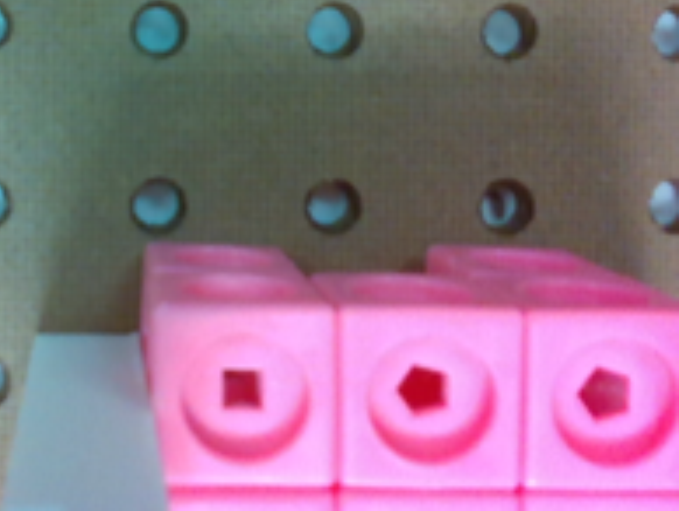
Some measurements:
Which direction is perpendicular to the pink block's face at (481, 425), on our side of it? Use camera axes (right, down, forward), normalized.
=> x=0.22, y=0.07, z=-0.97
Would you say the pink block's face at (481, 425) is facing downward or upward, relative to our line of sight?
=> down
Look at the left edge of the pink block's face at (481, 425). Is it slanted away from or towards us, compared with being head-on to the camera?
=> towards
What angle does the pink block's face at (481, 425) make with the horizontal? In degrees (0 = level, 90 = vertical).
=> 6°
